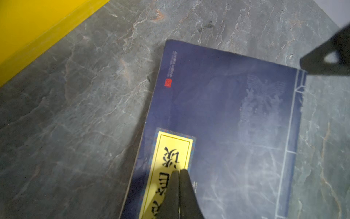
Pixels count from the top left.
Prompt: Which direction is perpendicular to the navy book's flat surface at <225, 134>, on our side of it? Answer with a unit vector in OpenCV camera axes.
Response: (0.02, -0.15, -0.99)

